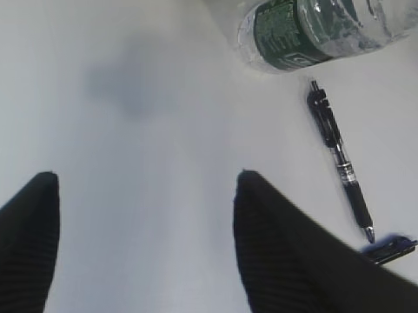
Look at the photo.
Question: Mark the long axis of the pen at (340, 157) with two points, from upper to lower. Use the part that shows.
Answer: (310, 80) and (372, 242)

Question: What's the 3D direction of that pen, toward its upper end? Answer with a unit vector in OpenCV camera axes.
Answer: (-0.34, -0.92, -0.21)

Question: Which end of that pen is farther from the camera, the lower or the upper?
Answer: the lower end

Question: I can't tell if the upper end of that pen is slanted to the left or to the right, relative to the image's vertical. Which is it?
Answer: to the left

